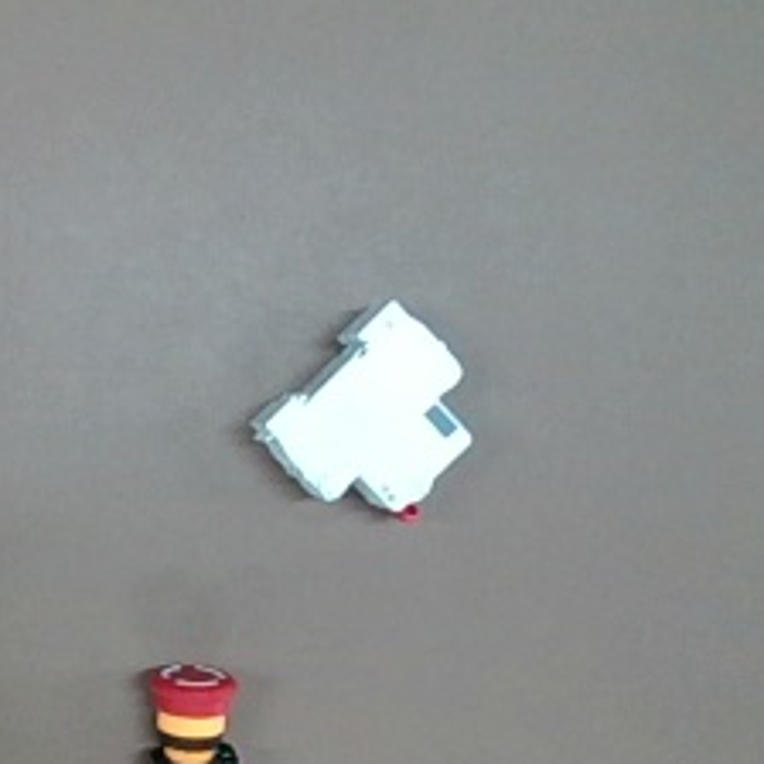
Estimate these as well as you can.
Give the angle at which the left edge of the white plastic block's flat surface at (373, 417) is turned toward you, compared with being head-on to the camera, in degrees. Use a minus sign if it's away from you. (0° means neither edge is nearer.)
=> 14
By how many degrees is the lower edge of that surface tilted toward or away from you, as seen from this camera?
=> away by 1°
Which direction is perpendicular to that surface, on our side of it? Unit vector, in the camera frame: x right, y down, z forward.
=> [0.25, 0.00, -0.97]
